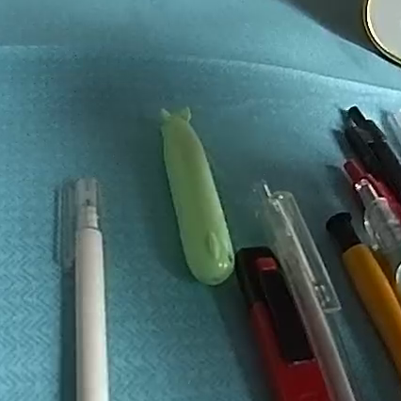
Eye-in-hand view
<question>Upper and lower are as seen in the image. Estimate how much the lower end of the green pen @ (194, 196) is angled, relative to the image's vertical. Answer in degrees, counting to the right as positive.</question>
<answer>14</answer>
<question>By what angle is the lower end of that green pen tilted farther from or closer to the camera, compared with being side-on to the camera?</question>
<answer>43 degrees closer</answer>
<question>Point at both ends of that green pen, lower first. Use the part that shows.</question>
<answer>(216, 285) and (171, 108)</answer>
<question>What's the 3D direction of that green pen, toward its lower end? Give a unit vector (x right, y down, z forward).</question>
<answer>(0.18, 0.73, -0.66)</answer>
